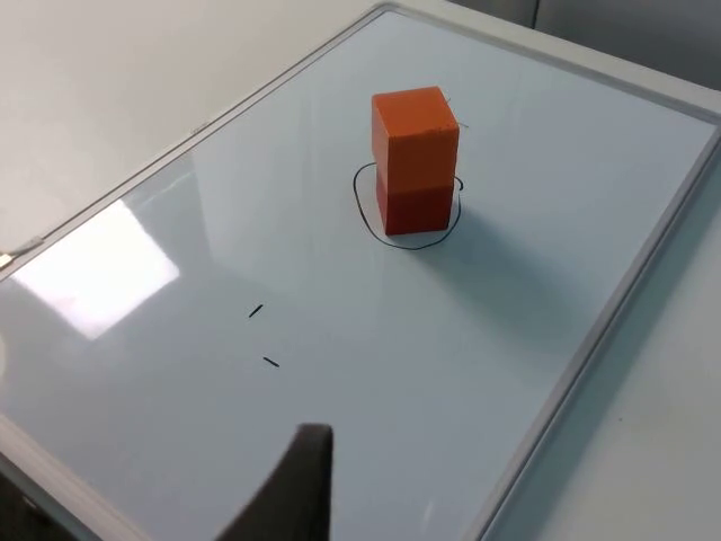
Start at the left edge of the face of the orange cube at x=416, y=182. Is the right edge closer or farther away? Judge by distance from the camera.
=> farther away
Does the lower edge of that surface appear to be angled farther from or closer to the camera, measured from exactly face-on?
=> farther from the camera
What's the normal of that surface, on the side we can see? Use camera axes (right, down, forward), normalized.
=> (0.17, 0.77, -0.62)
